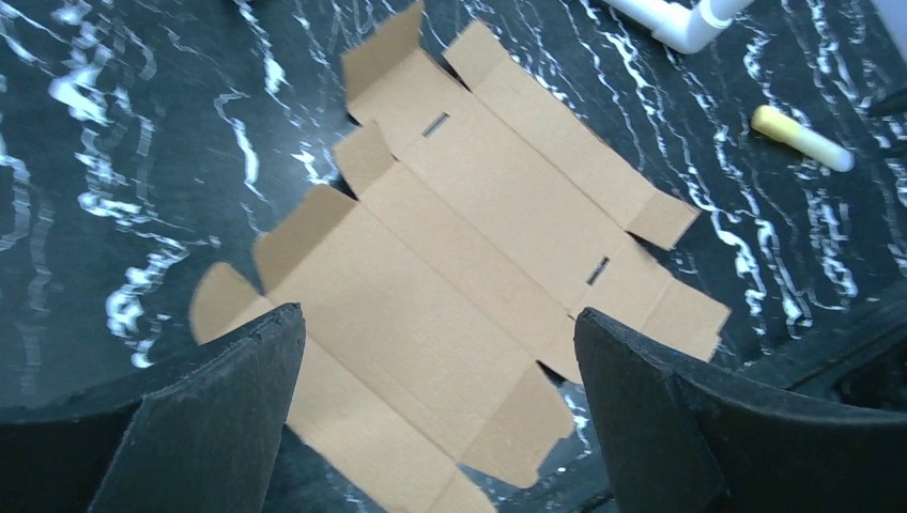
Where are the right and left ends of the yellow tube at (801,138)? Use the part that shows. (854,165) and (753,113)
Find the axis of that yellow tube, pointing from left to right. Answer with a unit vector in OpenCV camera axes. [0.92, 0.35, 0.20]
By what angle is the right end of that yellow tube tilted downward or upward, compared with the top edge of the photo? 27° down.
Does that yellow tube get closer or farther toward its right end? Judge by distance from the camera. Farther.
